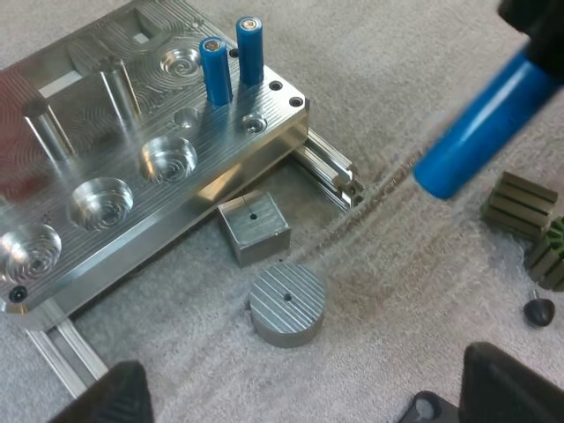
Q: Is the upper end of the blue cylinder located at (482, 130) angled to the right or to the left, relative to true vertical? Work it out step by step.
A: Ends: upper (543, 65); lower (426, 190)
Axis, lower to upper (right, down, forward): [0.46, -0.65, -0.60]
Up: [0.00, -0.53, -0.85]
Result: to the right
